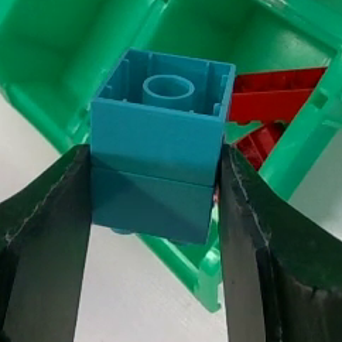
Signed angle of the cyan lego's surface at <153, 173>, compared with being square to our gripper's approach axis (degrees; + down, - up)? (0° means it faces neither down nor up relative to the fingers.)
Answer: -25
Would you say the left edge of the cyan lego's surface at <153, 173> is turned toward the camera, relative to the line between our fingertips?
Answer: no
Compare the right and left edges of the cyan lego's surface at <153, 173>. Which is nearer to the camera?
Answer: right
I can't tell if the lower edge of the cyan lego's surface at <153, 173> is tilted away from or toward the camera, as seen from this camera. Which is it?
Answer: away
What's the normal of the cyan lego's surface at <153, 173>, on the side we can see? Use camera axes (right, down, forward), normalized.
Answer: x=-0.16, y=0.55, z=-0.82
